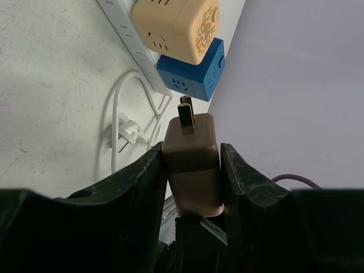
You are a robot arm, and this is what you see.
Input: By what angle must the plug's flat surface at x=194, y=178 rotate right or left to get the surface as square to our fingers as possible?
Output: Turn it 2 degrees right
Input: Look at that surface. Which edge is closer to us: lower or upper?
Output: The upper edge
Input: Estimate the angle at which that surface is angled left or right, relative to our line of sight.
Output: 5 degrees left
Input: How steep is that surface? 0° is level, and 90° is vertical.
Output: 71 degrees
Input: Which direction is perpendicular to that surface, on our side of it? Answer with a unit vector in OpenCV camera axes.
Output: [-0.11, 0.53, -0.84]
